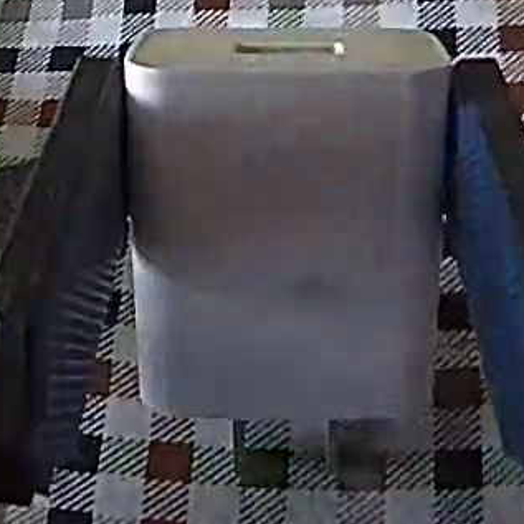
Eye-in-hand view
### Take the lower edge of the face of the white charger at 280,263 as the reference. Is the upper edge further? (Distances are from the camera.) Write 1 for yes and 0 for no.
0

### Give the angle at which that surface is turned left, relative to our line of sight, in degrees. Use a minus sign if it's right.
3

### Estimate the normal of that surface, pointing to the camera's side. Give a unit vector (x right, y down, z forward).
[-0.06, 0.55, -0.84]

